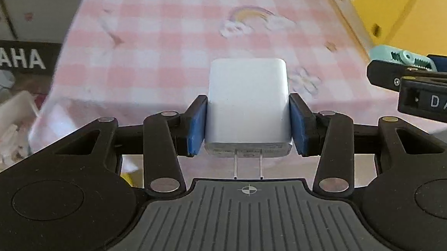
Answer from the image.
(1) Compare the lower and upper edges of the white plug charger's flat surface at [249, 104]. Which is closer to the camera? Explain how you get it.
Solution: Normal (right, down, forward): (-0.12, -0.38, -0.92)
Result: Lower
